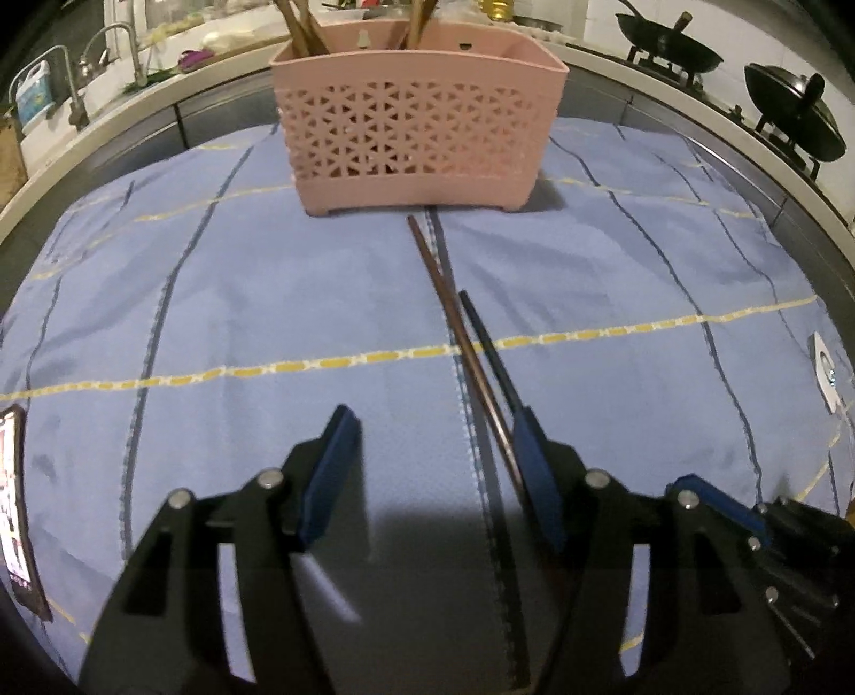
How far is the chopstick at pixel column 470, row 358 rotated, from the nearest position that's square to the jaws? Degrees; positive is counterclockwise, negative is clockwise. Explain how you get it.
Ends: upper column 409, row 215; lower column 528, row 502
Axis, lower to upper (right, down, forward): x=-0.30, y=-0.84, z=0.46
Fingers: x=0.01, y=-0.29, z=0.96
Result: 25
